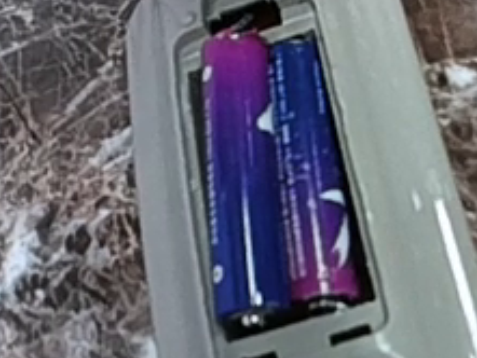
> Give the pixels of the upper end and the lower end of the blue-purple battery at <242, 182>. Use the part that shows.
<235, 34> and <253, 330>
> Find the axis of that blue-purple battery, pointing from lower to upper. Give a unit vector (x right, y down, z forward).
(-0.06, -0.88, 0.47)
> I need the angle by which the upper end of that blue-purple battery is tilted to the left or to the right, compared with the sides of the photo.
left by 3 degrees
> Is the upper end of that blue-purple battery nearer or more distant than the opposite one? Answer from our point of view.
more distant
